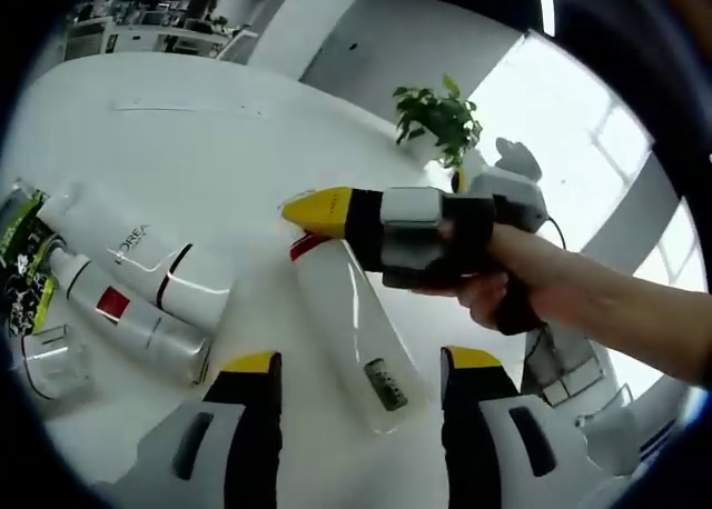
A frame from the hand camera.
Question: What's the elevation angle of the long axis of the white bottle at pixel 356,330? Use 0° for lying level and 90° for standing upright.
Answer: 2 degrees

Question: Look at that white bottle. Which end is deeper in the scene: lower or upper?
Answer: The upper end

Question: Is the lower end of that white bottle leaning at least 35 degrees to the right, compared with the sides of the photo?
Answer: No

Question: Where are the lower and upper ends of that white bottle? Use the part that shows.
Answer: 405,423 and 311,233

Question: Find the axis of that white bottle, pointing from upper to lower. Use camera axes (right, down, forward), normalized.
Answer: [0.42, 0.80, -0.43]

